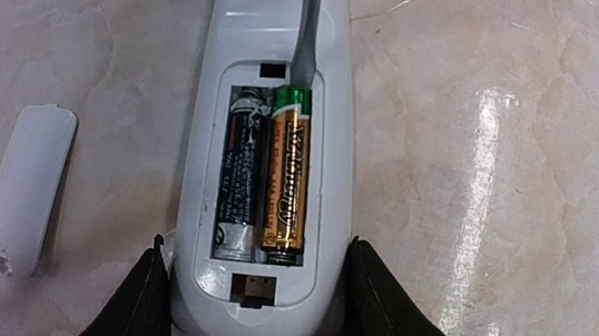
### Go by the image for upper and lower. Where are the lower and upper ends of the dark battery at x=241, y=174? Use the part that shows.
x=233, y=260 and x=249, y=87

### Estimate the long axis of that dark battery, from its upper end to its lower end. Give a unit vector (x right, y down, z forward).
(-0.04, 0.97, -0.24)

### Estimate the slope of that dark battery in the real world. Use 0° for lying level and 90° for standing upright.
0 degrees.

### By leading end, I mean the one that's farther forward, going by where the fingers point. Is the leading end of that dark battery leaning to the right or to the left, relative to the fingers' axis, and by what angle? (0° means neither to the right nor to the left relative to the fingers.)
Right by 7 degrees.

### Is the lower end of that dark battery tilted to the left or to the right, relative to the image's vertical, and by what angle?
Left by 5 degrees.

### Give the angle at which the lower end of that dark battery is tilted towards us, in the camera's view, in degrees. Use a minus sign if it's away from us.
13

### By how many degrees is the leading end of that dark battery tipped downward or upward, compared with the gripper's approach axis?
Up by 36 degrees.

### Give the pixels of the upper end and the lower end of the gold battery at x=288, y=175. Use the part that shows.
x=294, y=88 and x=280, y=263

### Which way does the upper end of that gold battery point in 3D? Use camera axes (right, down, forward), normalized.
(0.06, -0.97, 0.23)

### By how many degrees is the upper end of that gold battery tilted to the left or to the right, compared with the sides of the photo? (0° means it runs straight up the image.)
Right by 4 degrees.

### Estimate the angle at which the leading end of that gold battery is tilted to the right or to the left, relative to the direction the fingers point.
Right by 9 degrees.

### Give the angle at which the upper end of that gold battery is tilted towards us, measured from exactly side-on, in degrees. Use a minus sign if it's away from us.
-13

